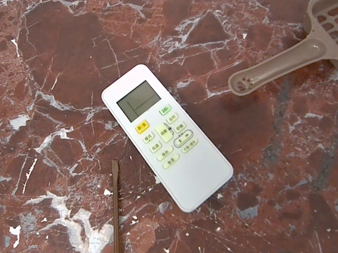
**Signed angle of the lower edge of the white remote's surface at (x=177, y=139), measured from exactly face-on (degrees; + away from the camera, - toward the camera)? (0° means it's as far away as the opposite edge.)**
-16

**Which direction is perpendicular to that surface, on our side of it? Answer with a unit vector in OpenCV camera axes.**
[-0.03, -0.32, -0.95]

